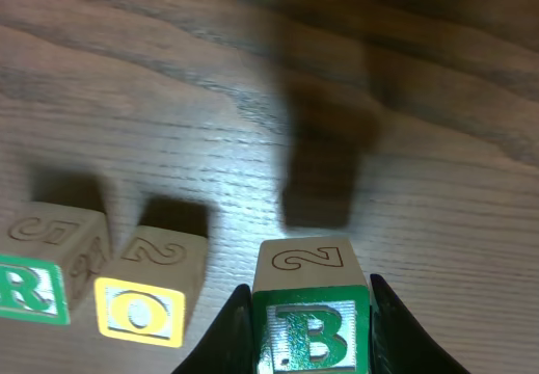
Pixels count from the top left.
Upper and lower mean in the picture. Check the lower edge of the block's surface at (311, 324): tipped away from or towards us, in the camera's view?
Away.
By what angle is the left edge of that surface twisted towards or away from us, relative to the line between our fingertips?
Towards by 3°.
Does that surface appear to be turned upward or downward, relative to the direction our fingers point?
Up.
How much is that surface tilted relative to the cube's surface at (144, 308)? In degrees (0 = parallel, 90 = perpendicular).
18°.
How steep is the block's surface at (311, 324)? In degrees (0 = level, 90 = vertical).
19°.
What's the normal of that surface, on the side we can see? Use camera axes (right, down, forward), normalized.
[-0.05, 0.16, -0.99]
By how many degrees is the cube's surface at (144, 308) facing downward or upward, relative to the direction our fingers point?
Down by 2°.
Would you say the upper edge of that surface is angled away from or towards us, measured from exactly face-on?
Towards.
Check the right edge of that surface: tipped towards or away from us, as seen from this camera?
Towards.
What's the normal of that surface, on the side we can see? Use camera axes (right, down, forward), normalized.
[-0.08, 0.45, -0.89]
